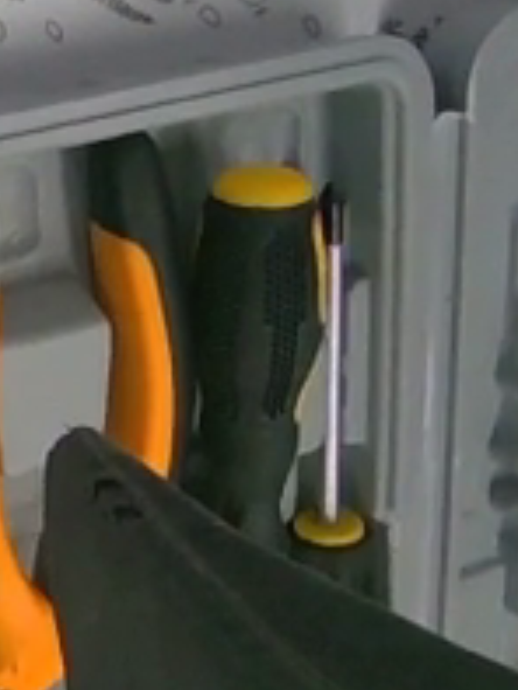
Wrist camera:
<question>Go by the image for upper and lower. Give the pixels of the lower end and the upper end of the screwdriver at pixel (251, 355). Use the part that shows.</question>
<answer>(241, 547) and (260, 165)</answer>
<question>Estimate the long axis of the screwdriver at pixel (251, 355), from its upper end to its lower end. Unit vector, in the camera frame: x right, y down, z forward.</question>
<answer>[-0.05, 0.87, 0.49]</answer>
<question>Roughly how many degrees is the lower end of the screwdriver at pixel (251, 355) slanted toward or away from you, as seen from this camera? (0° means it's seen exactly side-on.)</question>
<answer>30° away</answer>
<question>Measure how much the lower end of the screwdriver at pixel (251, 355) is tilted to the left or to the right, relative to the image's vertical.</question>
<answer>3° left</answer>
